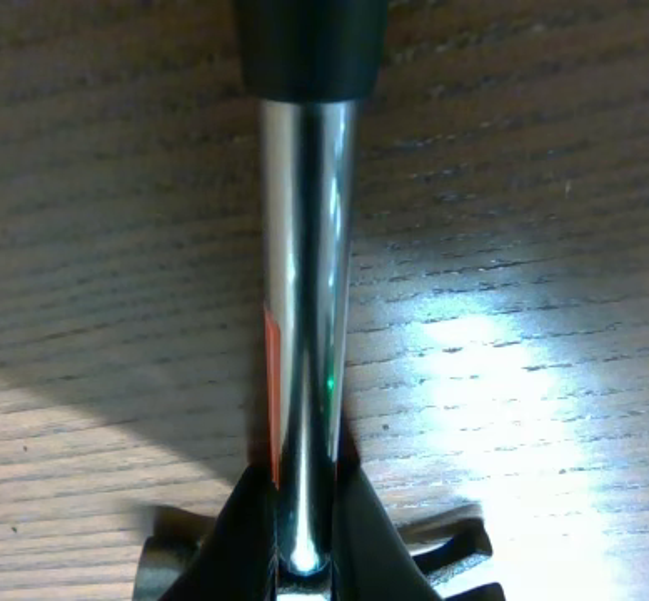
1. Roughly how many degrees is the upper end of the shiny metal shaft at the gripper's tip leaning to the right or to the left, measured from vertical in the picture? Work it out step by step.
Ends: upper [309, 101]; lower [303, 575]
Result: right by 1 degree
